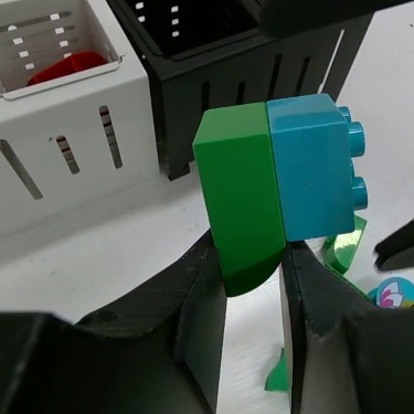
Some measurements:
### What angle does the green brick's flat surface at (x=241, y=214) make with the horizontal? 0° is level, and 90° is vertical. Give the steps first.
Normal (right, down, forward): [-0.11, 0.48, -0.87]
Up: [0.03, -0.44, -0.90]
Result: 56°

